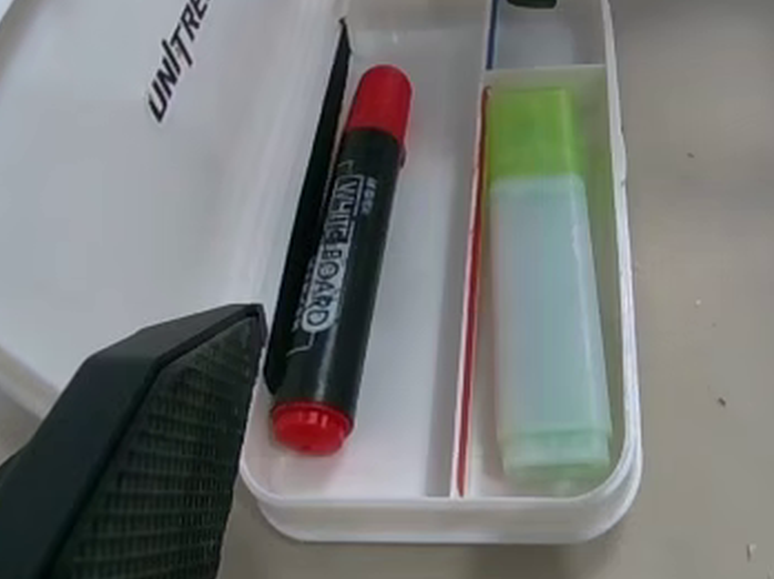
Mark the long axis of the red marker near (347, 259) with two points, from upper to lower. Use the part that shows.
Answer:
(389, 66) and (306, 454)
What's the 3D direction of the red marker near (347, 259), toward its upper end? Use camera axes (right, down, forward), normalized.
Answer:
[0.14, -0.81, 0.57]
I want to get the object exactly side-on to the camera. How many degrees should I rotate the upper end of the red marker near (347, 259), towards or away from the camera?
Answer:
Turn it towards the camera by 38°
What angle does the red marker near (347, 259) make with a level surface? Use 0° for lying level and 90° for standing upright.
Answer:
1°
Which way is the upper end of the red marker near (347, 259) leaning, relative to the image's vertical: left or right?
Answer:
Right
